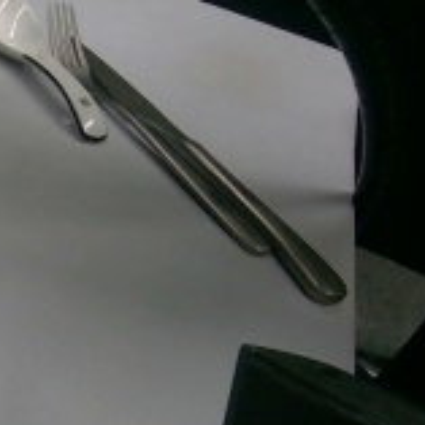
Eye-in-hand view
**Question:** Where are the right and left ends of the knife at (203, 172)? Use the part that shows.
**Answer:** (340, 299) and (79, 57)

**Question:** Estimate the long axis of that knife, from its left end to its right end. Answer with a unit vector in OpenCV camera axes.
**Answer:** x=0.60, y=0.66, z=-0.45

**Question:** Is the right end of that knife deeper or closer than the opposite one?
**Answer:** Closer.

